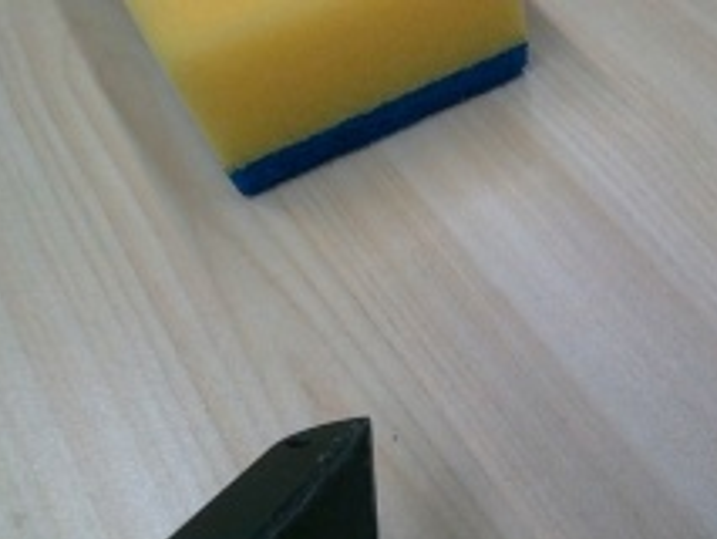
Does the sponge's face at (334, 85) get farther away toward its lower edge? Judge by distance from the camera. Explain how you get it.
Normal (right, down, forward): (0.42, 0.69, -0.59)
Result: yes
